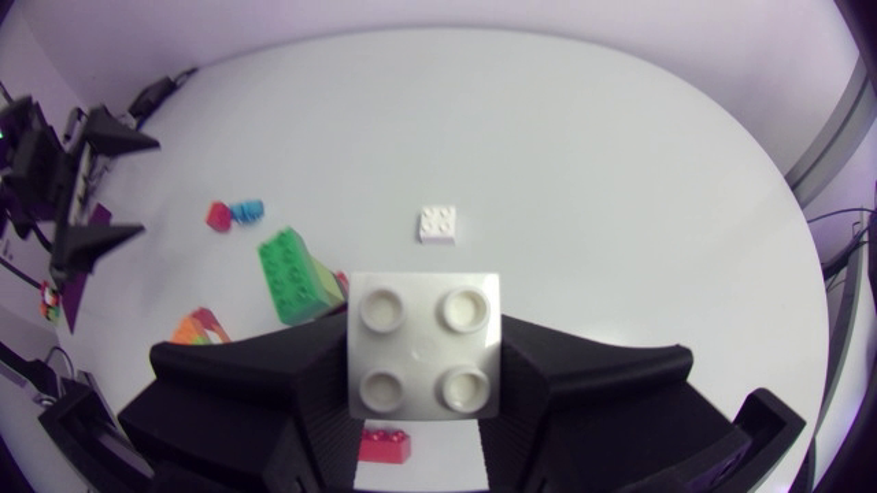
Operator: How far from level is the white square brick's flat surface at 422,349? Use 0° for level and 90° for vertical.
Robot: 20°
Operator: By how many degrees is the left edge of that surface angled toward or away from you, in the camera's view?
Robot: 1° toward me
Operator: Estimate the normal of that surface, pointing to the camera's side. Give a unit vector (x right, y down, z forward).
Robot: x=0.06, y=-0.14, z=-0.99
